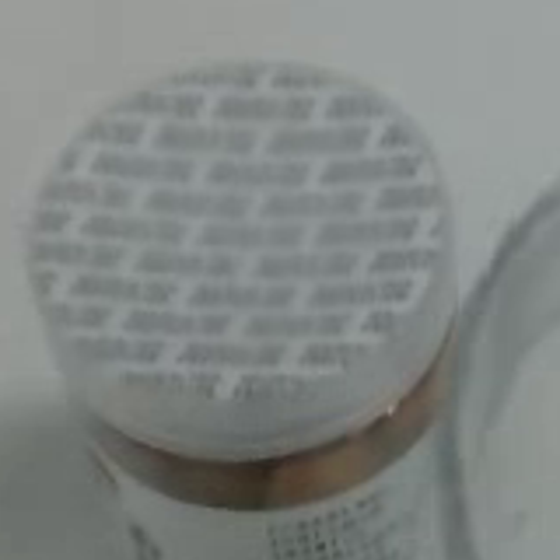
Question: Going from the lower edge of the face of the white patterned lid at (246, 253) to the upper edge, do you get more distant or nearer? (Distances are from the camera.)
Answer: more distant

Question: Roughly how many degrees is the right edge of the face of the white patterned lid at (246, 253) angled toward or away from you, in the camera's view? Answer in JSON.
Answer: {"direction": "toward", "degrees": 8}

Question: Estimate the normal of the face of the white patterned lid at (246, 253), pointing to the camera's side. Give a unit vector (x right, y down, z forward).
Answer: (-0.10, -0.57, -0.81)

